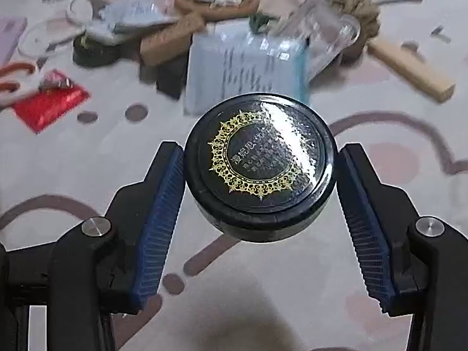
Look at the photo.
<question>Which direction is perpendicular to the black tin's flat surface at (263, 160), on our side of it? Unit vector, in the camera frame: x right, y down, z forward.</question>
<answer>x=-0.06, y=-0.45, z=-0.89</answer>
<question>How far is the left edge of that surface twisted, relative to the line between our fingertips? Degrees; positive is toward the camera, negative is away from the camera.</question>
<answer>0</answer>
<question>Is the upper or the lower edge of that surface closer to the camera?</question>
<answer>lower</answer>
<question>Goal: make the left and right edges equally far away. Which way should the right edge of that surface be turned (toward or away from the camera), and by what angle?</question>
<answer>0°</answer>
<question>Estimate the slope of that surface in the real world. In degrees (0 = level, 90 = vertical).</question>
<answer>8°</answer>
